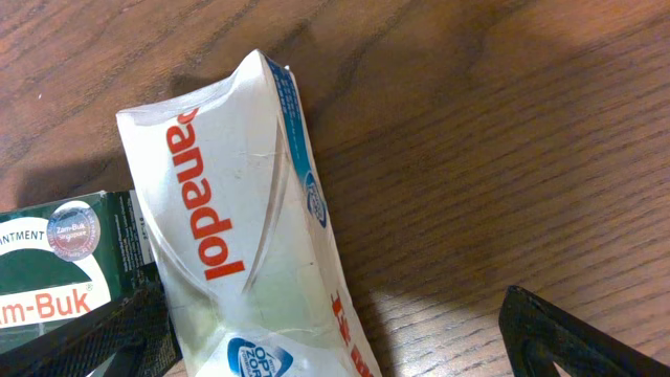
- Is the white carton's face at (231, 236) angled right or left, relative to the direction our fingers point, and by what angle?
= 10° left
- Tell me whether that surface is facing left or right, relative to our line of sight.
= left
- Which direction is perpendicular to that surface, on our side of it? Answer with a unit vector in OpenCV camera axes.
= x=-0.15, y=0.03, z=-0.99
